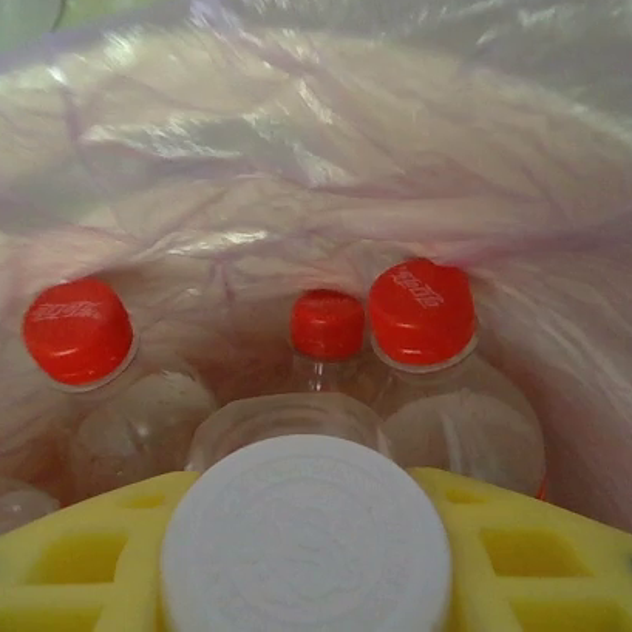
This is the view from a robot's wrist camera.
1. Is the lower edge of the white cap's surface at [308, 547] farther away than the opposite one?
No
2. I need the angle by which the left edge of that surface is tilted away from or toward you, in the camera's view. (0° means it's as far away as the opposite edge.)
0 degrees
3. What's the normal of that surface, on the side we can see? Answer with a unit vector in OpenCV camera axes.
x=0.00, y=-0.74, z=-0.67
